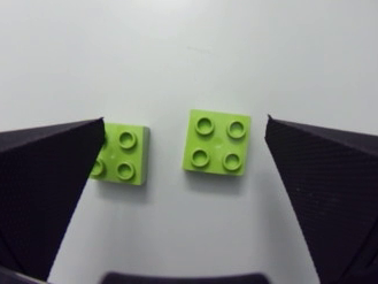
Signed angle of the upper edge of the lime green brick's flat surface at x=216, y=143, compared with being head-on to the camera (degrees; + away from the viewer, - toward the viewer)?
-3
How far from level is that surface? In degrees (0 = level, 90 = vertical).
2°.
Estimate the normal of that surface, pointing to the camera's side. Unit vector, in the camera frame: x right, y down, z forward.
(-0.02, 0.05, -1.00)
